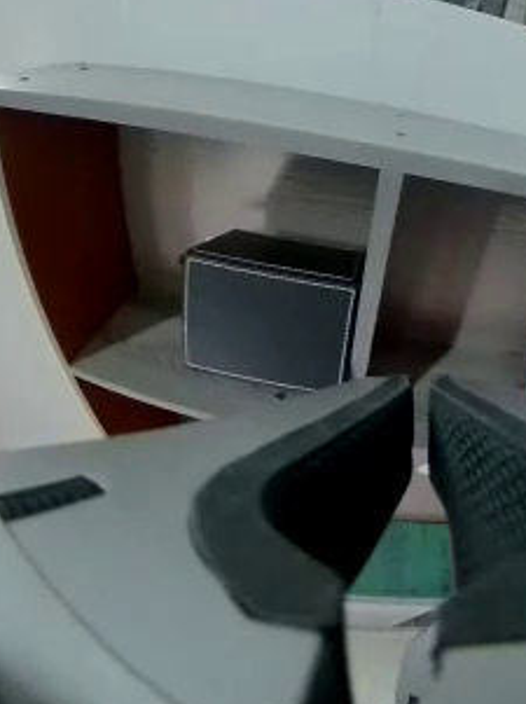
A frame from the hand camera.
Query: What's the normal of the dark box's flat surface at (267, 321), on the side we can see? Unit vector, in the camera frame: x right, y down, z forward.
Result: (-0.31, 0.50, -0.81)
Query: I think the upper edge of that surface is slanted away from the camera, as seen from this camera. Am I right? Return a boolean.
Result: False
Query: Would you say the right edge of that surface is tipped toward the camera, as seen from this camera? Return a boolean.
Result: True
